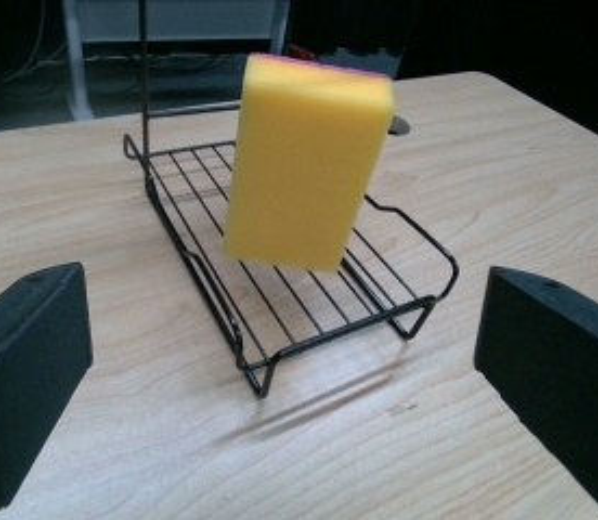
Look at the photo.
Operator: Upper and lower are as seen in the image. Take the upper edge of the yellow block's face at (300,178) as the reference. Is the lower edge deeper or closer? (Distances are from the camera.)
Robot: Deeper
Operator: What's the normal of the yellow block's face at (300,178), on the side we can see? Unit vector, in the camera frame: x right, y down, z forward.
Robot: x=0.04, y=0.68, z=-0.74
